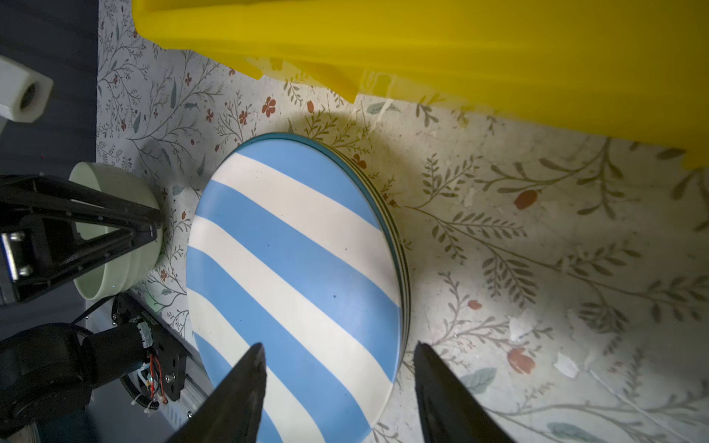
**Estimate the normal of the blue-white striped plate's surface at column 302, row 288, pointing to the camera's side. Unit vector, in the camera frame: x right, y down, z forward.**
[-0.49, 0.06, -0.87]

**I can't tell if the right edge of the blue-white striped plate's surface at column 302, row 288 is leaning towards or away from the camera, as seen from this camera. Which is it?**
towards

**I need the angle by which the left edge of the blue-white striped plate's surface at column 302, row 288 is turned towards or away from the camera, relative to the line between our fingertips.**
away by 33°

